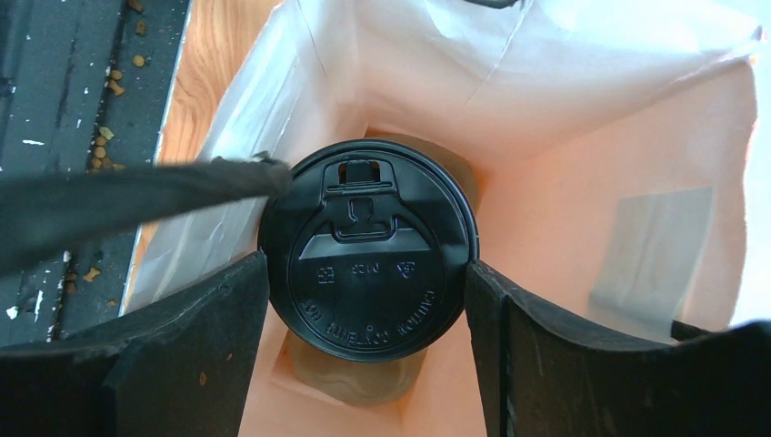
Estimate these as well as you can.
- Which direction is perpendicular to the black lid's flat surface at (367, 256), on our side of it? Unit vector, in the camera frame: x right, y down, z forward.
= x=0.00, y=0.07, z=-1.00
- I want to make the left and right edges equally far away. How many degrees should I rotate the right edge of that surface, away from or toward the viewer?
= Turn it 3° away from the viewer
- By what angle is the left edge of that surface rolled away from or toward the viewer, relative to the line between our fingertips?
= 0°
